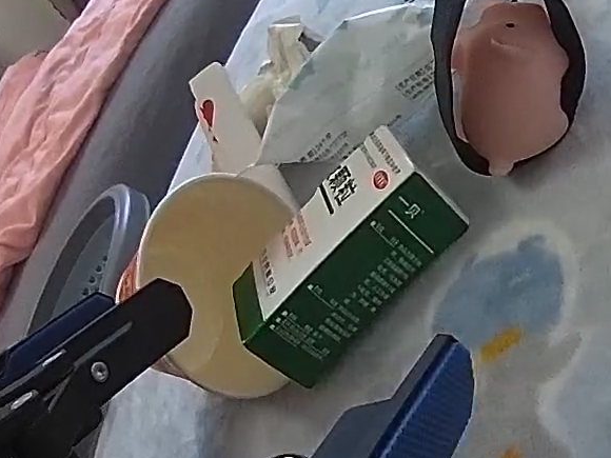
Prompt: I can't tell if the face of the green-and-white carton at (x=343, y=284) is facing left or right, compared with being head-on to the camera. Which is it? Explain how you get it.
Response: Normal (right, down, forward): [0.17, 0.50, -0.85]
Result: Right.

